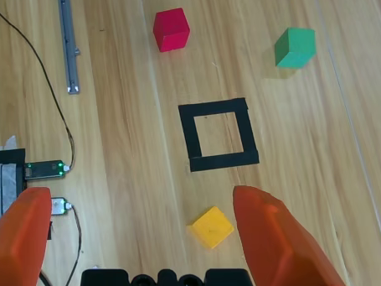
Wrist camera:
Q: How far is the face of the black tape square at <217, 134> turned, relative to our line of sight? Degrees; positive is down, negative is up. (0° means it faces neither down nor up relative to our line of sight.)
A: -19
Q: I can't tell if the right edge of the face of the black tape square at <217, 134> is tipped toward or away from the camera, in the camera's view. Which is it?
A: Away.
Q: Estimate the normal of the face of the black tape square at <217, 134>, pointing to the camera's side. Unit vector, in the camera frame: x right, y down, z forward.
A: [0.21, -0.29, -0.93]
